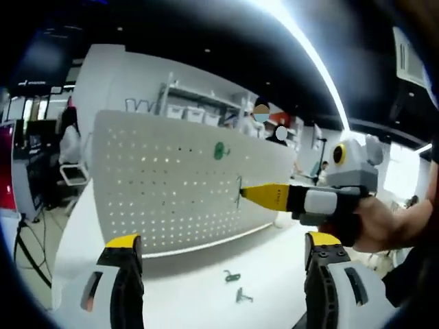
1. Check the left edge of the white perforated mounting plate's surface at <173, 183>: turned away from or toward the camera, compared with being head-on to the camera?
toward
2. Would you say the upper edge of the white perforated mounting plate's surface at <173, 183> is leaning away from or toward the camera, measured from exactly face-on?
toward
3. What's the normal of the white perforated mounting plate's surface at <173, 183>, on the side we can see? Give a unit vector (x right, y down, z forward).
[0.55, 0.24, -0.80]
